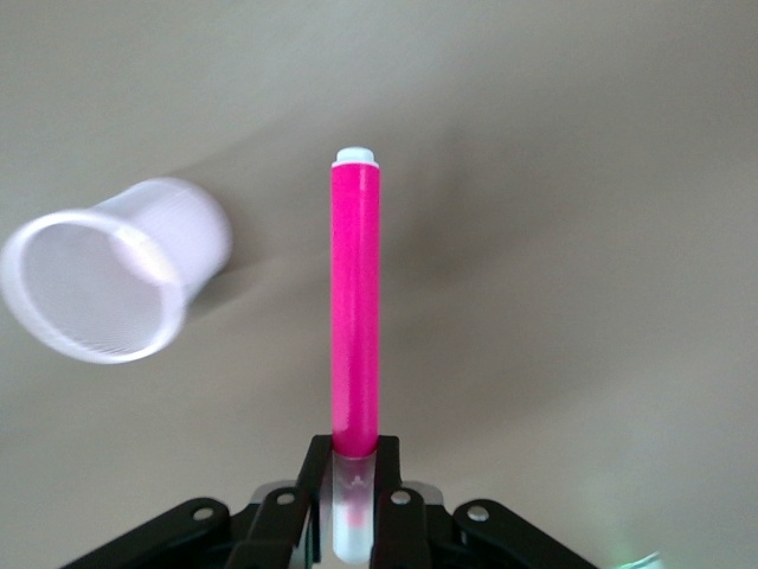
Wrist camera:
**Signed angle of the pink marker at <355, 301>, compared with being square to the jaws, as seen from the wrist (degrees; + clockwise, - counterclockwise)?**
2

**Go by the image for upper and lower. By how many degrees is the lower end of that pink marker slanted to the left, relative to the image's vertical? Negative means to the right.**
0

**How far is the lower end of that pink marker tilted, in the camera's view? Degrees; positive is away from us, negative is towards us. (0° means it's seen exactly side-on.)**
12

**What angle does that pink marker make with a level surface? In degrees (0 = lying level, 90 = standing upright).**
17°

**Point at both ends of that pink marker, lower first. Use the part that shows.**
<356, 457> and <355, 147>

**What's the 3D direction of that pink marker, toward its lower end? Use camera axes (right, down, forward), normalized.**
[-0.01, 0.99, 0.15]

